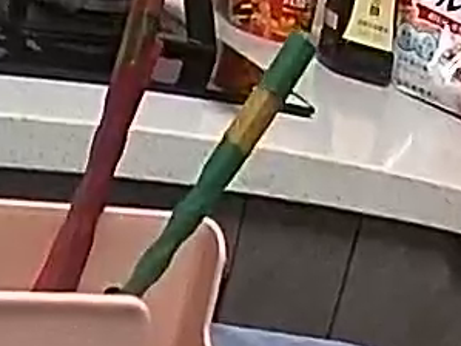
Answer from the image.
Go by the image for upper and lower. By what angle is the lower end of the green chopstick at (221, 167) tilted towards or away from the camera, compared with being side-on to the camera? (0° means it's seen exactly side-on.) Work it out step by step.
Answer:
Ends: lower (127, 298); upper (307, 34)
Axis, upper to lower (right, down, forward): (-0.61, 0.79, 0.13)
Result: Away from the camera by 8 degrees.
